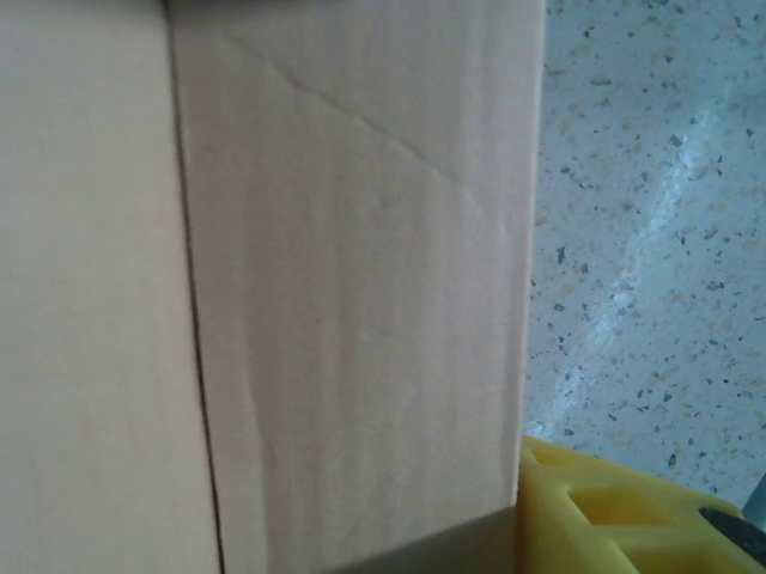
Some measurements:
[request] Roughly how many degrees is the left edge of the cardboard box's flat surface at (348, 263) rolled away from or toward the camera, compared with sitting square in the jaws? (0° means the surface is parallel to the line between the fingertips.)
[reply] 12° toward
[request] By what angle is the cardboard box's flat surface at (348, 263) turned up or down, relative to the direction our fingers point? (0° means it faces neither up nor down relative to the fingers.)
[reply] 17° up
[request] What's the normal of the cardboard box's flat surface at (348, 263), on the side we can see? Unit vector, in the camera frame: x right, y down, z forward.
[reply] x=0.19, y=0.17, z=-0.97
